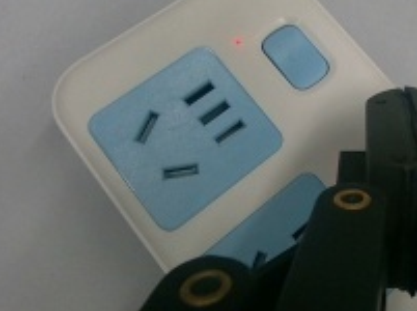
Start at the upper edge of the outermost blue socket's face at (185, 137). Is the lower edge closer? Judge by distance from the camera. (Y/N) Y
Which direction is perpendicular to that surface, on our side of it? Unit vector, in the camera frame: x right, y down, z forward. (-0.17, -0.21, -0.96)
